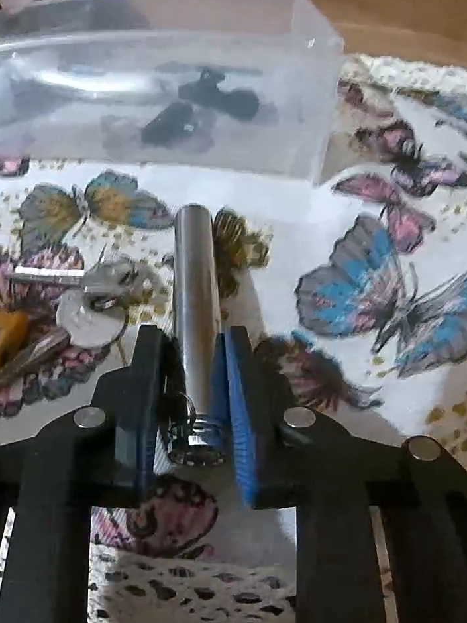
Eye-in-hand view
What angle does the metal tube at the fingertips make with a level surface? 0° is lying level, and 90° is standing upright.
6 degrees
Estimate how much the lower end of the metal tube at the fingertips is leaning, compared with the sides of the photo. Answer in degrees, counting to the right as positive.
1
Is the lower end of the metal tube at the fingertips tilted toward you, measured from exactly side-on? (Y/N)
Y
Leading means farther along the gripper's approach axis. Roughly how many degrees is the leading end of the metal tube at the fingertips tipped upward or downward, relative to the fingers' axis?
23 degrees up
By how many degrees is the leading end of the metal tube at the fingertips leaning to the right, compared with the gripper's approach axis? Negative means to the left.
0
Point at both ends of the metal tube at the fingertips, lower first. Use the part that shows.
(199,465) and (194,205)
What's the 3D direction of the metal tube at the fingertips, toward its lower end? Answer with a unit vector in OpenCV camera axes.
(0.08, 0.74, -0.66)
